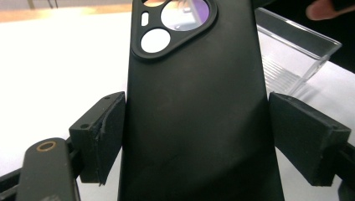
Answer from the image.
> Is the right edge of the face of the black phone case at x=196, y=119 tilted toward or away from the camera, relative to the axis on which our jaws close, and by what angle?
Toward the camera by 4°.
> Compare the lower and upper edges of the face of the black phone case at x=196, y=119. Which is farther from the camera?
The upper edge.
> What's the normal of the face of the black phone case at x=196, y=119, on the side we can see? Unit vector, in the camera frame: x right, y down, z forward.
[-0.07, -0.31, -0.95]
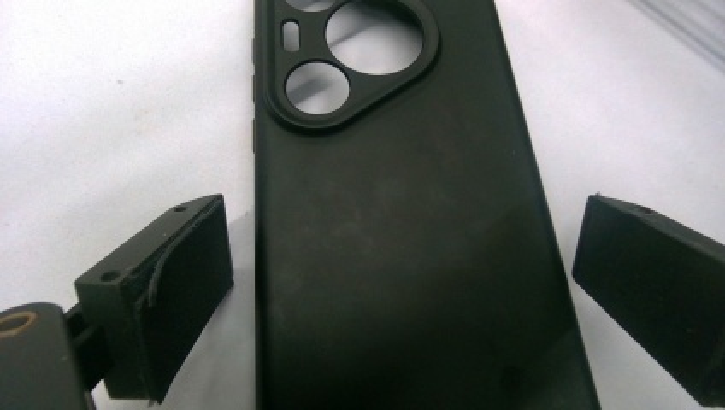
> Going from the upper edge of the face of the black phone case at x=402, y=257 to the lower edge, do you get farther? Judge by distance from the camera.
No.
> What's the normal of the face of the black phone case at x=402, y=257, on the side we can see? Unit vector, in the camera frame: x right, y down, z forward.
[0.05, -0.31, -0.95]
